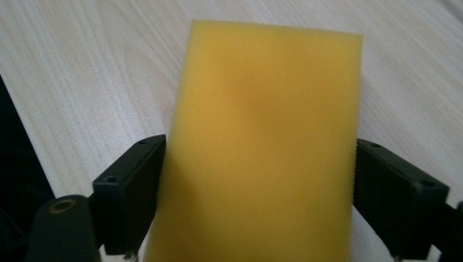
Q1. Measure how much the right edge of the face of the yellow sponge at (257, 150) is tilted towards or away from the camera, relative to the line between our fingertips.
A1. 4 deg towards the camera

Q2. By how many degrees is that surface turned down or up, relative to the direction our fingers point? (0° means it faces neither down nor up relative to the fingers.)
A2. 28 deg up

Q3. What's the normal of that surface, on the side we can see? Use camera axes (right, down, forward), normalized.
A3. (-0.07, -0.18, -0.98)

